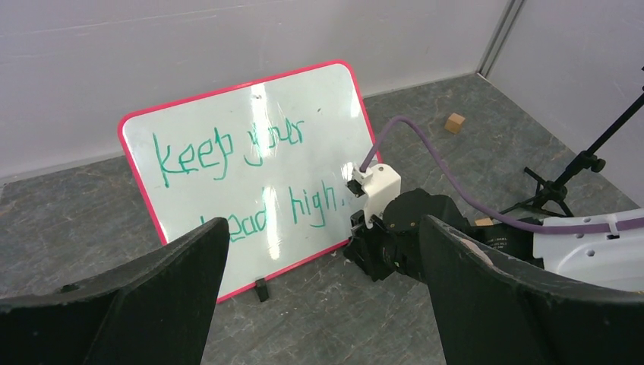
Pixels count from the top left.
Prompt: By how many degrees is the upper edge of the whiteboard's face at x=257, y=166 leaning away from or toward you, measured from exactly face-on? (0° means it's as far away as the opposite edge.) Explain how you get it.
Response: Normal (right, down, forward): (0.28, 0.05, -0.96)
Result: 0°

